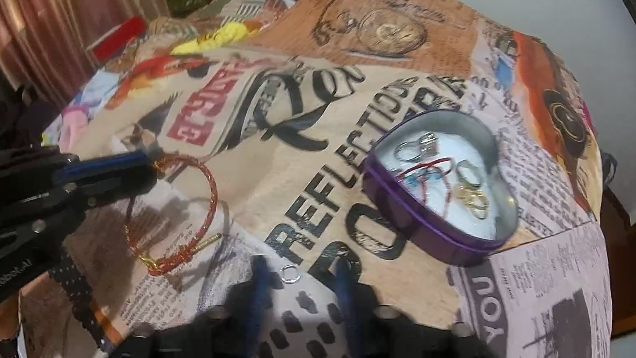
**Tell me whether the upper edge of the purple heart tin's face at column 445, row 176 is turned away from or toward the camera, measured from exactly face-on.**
Away.

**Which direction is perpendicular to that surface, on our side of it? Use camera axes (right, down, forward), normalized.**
[0.06, -0.58, -0.81]

